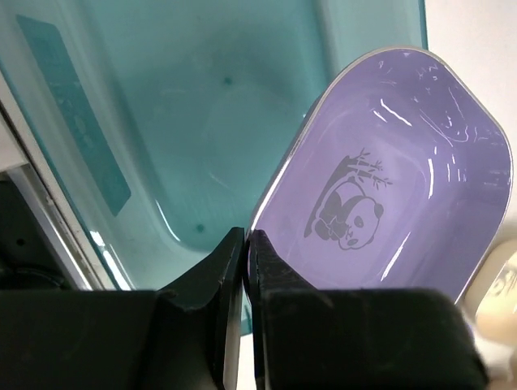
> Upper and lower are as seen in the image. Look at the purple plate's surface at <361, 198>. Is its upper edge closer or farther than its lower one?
closer
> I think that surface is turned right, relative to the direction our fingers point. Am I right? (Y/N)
Y
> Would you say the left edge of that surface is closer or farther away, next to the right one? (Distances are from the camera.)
closer
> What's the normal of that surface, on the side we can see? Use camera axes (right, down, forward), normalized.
[0.28, 0.13, -0.95]
